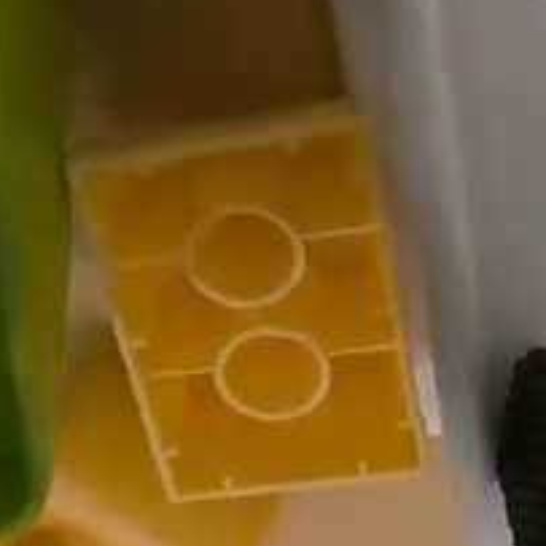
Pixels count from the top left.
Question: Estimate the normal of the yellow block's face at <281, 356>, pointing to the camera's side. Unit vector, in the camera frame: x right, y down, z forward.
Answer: (-0.03, 0.56, -0.83)

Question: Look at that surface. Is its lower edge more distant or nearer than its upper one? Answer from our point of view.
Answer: more distant

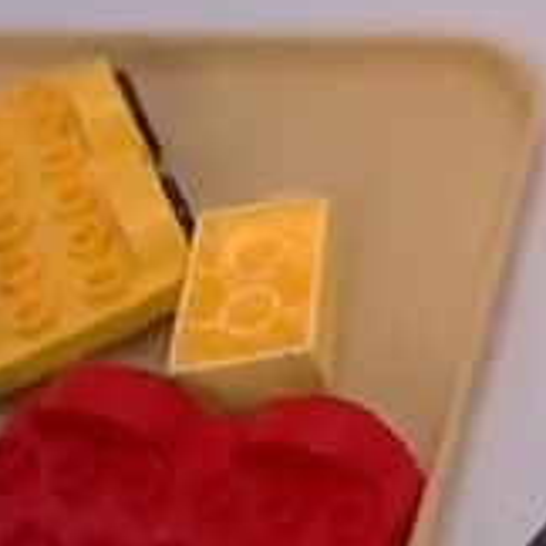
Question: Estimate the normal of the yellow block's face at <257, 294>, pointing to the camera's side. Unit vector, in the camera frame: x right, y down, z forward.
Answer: (-0.22, -0.65, -0.72)

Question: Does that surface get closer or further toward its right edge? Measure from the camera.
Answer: closer

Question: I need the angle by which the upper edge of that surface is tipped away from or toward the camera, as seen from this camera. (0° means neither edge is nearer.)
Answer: 41° away from the camera

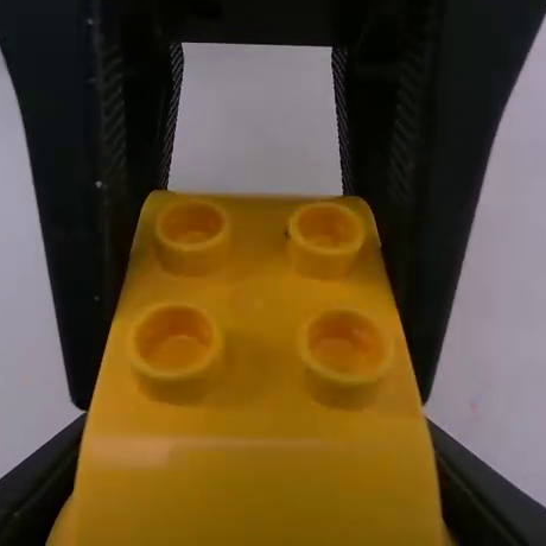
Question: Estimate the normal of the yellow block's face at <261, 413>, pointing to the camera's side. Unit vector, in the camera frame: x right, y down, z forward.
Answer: (0.09, -0.63, -0.77)

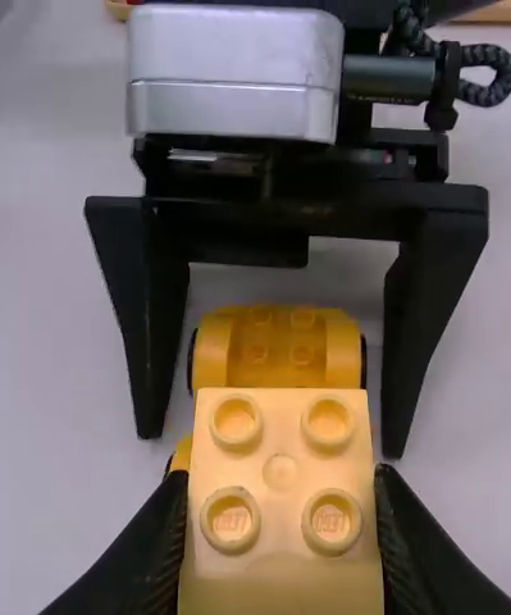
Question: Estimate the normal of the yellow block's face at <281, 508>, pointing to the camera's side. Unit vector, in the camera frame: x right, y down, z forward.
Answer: (-0.01, -0.52, -0.86)

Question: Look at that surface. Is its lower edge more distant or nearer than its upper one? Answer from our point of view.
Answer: nearer

